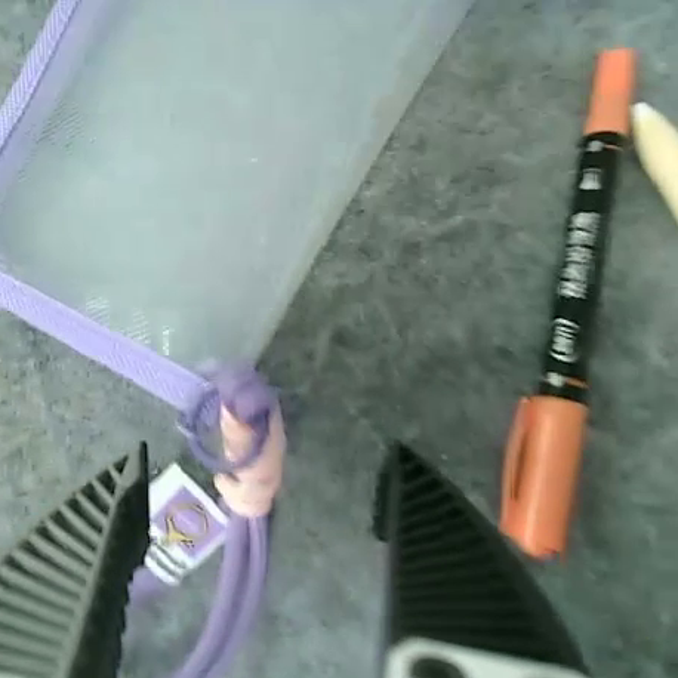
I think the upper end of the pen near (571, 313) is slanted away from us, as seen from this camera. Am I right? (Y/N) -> Y
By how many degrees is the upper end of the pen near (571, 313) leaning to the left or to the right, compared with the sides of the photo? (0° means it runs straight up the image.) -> to the right by 10°
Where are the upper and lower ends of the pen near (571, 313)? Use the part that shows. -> (617, 49) and (527, 554)
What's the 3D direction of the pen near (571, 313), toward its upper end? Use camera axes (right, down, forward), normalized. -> x=0.21, y=-0.96, z=0.19
